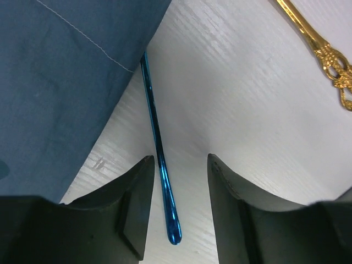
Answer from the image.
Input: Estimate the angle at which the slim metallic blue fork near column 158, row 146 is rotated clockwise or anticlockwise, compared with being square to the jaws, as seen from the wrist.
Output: 7° anticlockwise.
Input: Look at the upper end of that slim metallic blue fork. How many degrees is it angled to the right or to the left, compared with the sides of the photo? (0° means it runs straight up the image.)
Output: 10° left.
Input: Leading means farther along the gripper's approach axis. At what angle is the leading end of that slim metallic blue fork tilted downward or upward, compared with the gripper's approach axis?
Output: 63° up.
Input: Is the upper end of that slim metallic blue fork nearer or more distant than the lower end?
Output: Nearer.
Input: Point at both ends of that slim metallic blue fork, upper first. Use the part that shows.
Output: column 142, row 51 and column 176, row 244
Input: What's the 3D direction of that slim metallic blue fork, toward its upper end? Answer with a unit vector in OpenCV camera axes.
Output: (-0.13, -0.92, -0.37)
